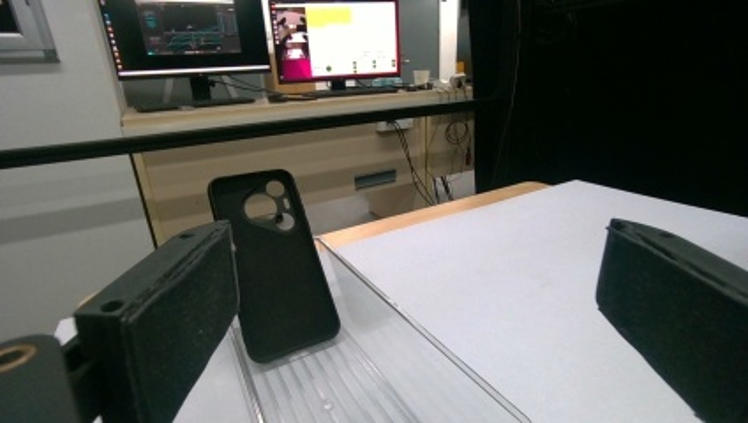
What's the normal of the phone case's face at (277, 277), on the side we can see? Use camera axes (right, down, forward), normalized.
x=0.31, y=-0.39, z=-0.87

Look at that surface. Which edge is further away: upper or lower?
the upper edge

